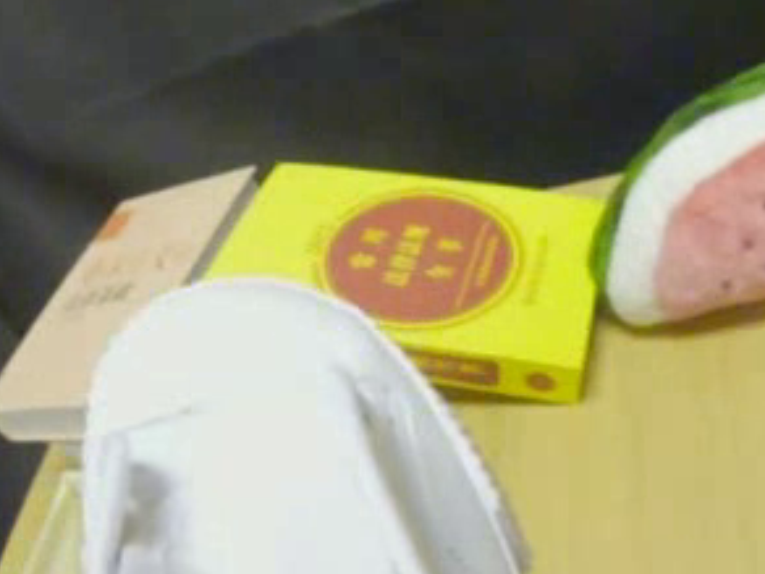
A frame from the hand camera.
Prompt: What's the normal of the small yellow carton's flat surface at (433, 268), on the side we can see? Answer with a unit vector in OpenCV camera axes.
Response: [-0.09, -0.68, -0.73]

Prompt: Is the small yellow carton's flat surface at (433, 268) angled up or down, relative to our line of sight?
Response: Up.

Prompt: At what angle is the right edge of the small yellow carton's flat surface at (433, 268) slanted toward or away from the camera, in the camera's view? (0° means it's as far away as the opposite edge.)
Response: 3 degrees toward the camera.

